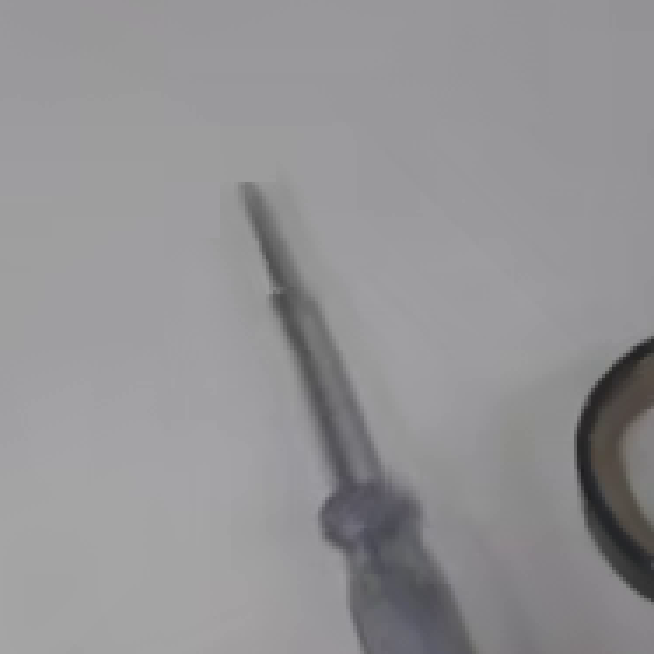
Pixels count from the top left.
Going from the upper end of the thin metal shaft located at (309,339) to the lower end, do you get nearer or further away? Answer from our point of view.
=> Nearer
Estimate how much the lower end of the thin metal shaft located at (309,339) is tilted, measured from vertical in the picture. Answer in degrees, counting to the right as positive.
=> 21
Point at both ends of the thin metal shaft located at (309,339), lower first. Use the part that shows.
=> (365,485) and (248,182)
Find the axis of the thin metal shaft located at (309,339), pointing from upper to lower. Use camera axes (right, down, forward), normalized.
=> (0.29, 0.76, -0.58)
